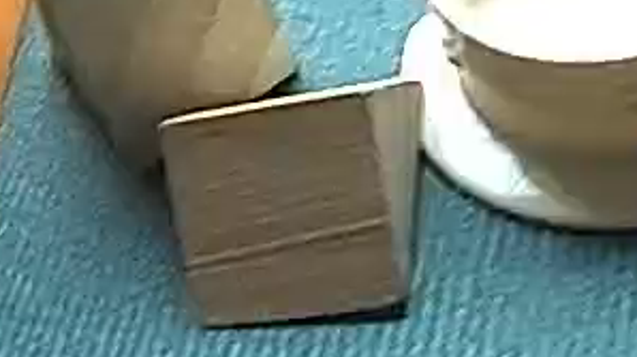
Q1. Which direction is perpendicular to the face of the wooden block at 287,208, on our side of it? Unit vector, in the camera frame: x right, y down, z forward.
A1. (-0.32, 0.14, -0.94)

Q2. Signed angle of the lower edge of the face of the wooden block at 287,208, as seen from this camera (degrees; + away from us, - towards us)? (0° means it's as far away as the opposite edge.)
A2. 10

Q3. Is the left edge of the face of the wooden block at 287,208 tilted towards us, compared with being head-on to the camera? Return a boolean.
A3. False

